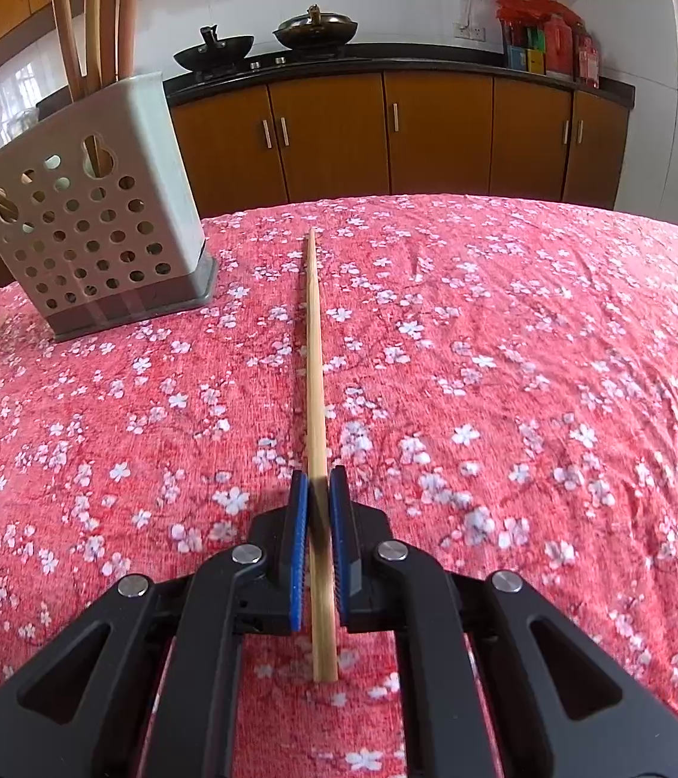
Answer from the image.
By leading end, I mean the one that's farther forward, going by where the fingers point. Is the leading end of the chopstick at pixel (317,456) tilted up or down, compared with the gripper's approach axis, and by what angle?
Up by 35°.
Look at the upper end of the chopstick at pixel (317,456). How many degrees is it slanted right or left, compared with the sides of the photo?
Left by 2°.
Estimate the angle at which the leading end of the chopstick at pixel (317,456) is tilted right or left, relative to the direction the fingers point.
Left by 2°.
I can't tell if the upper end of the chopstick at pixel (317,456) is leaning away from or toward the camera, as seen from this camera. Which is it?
Away from the camera.
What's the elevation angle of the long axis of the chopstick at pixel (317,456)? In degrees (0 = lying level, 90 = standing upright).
1°.
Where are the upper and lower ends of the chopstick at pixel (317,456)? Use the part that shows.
(311,227) and (325,682)
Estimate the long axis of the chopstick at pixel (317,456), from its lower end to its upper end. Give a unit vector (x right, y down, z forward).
[-0.06, -0.77, 0.64]
